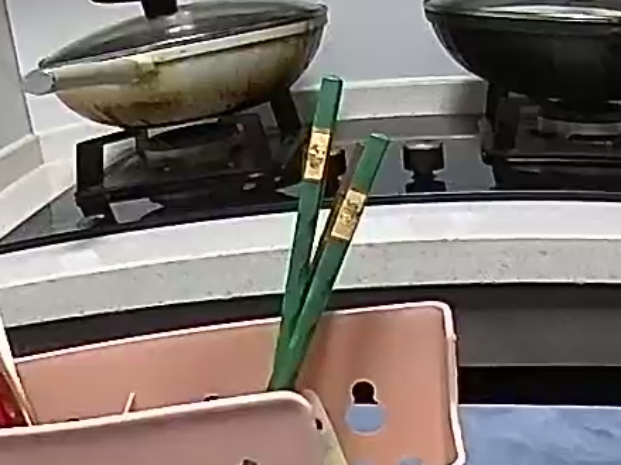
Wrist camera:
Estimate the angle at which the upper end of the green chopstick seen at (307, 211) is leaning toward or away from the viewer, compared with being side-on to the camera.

Toward the viewer by 2°.

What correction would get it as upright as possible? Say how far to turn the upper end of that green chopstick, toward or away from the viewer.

Turn it toward the viewer by 14°.

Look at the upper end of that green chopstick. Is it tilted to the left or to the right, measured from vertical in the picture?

To the right.

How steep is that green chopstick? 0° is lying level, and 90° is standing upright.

68°.

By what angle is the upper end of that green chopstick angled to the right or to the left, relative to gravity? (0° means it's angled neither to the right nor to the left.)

To the right by 17°.

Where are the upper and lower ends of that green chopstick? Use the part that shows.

(331, 75) and (285, 349)

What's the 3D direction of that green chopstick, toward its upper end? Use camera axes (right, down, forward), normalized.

[0.15, -0.99, -0.05]

